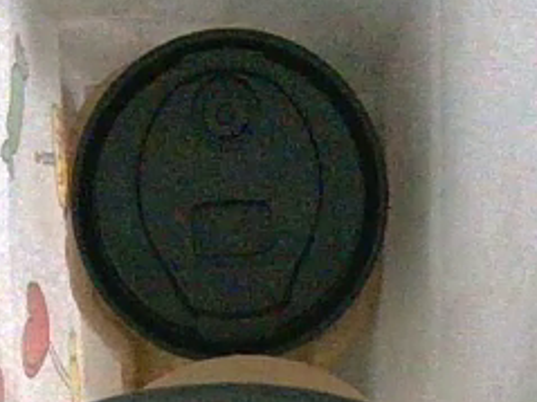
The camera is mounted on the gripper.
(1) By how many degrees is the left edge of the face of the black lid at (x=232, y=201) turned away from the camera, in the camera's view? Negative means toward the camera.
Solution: 0
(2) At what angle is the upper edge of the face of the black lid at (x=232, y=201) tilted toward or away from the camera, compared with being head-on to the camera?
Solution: 7° away
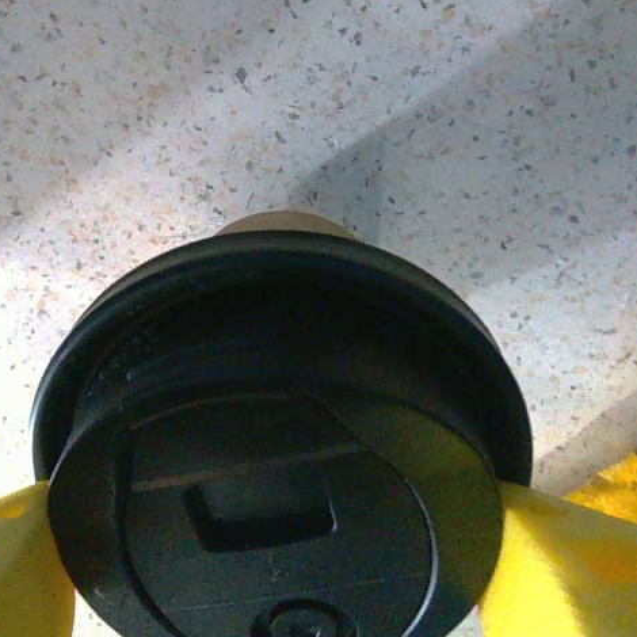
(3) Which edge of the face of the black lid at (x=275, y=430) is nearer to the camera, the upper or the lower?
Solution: Upper
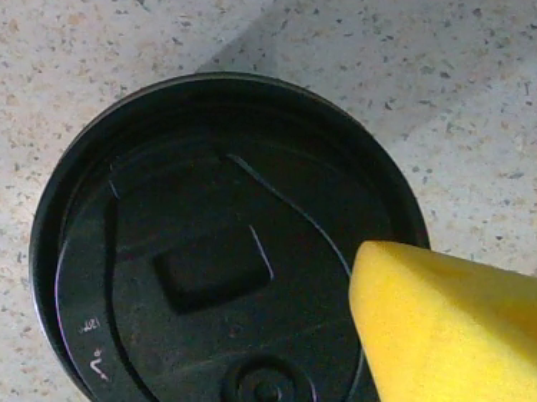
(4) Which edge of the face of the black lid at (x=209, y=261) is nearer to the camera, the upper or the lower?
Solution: Upper
